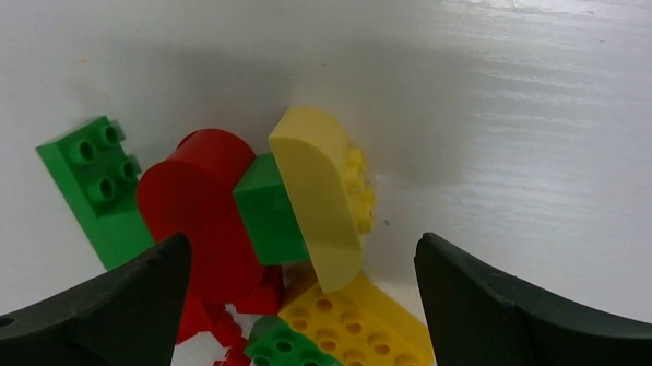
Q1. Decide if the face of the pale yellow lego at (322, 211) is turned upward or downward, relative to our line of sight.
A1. down

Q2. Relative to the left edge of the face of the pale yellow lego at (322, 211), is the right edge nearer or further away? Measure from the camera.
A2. nearer

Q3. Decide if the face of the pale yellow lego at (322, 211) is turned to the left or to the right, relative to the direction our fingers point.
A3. left

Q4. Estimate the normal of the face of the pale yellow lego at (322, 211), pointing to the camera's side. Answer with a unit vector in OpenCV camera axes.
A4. (-0.13, 0.49, -0.86)

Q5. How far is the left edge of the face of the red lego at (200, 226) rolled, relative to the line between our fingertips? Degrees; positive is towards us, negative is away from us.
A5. -10

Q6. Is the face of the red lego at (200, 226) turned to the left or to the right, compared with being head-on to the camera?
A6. left

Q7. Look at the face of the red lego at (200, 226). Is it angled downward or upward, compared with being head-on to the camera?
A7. down

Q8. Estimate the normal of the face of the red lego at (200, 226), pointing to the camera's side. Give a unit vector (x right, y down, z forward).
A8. (-0.13, 0.49, -0.86)

